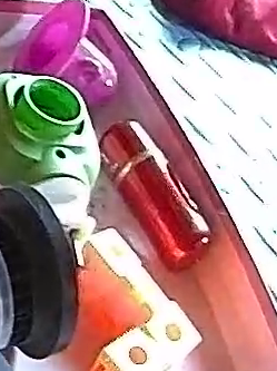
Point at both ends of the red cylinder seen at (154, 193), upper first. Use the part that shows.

(111, 126) and (195, 262)

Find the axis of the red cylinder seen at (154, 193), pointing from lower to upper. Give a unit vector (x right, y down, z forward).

[-0.53, -0.78, 0.34]

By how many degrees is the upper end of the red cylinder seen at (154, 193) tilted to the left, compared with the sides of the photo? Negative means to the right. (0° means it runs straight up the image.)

31

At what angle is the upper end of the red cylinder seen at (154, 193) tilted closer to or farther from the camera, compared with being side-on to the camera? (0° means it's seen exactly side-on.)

Farther from the camera by 19 degrees

